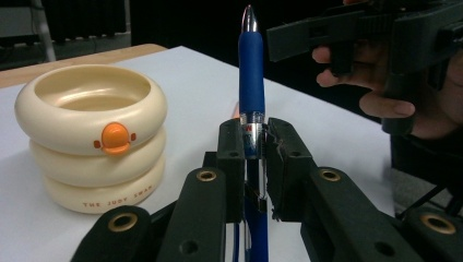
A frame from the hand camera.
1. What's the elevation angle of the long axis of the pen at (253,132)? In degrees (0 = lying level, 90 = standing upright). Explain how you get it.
Ends: upper (249,5); lower (257,261)
Axis, lower to upper (right, down, forward): [-0.01, -0.98, 0.20]
Up: [0.19, -0.80, -0.56]
Result: 42 deg
